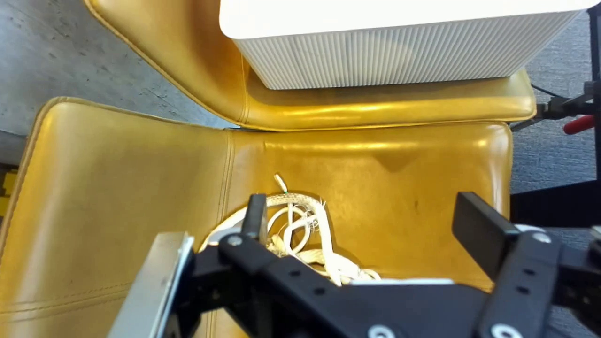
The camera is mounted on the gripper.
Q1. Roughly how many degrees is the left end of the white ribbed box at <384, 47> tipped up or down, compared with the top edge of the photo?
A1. 1 degree down

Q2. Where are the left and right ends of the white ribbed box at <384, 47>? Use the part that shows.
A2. <222, 51> and <588, 43>

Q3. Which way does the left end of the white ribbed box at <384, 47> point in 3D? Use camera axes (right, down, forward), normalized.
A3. x=-0.99, y=-0.01, z=0.10

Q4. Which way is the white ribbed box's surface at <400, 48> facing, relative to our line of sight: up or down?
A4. Down

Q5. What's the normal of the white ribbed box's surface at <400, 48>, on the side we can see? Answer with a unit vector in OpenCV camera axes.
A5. x=-0.02, y=0.98, z=-0.18

